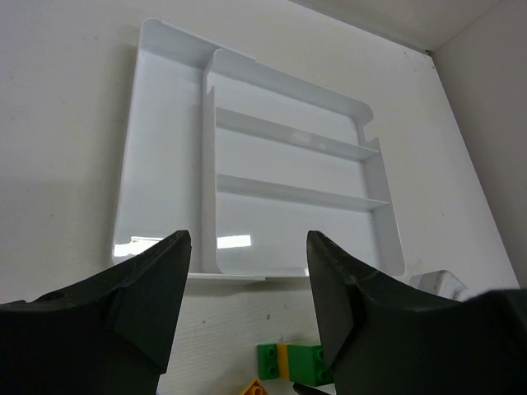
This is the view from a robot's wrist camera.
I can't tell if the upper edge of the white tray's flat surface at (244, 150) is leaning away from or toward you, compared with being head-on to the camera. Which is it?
Away
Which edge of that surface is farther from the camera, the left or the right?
Right
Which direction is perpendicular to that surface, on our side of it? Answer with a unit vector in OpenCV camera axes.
(0.49, -0.33, -0.81)
